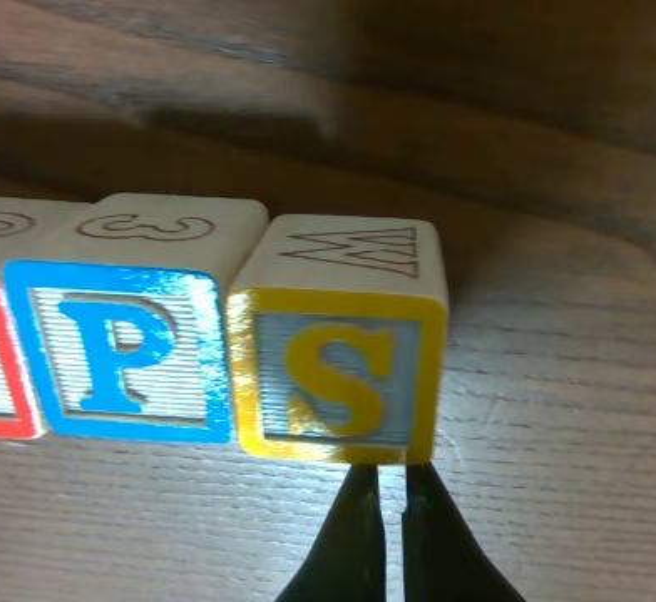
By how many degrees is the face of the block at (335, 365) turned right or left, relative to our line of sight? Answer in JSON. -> {"direction": "left", "degrees": 7}
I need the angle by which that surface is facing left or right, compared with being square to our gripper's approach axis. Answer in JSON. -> {"direction": "left", "degrees": 2}
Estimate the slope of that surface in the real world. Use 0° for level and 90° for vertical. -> 1°.
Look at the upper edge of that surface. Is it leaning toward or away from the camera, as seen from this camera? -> Toward.
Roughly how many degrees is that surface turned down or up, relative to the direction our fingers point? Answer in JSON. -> {"direction": "down", "degrees": 1}
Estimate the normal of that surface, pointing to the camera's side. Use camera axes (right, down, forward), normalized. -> [-0.11, 0.44, -0.89]
